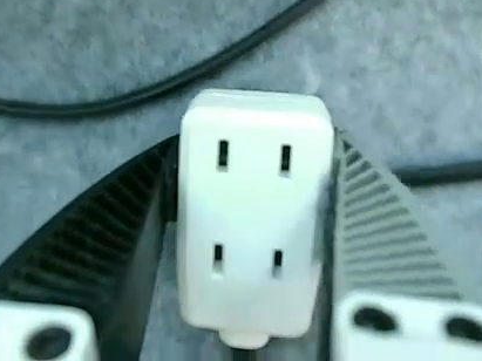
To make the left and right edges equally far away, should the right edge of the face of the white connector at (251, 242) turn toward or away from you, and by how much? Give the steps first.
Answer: Normal (right, down, forward): (-0.04, 0.40, -0.91)
Result: turn it 2° away from me
